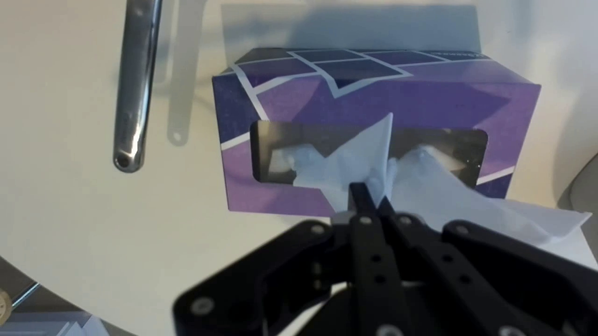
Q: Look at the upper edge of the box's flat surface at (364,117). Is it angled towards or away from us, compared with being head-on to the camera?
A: Towards
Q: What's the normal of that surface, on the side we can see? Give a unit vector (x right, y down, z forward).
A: x=-0.12, y=0.45, z=-0.88
